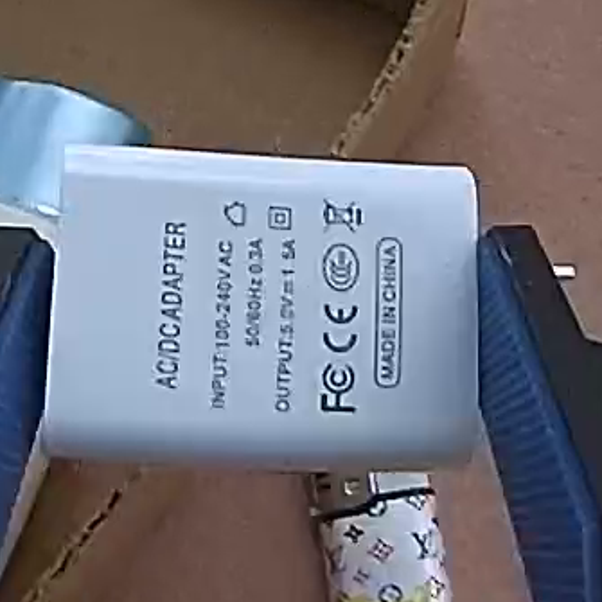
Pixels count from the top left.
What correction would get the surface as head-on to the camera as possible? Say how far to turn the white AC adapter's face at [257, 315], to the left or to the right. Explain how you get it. Normal (right, down, forward): (0.05, -0.16, -0.98)
Result: Turn it 1° to the left
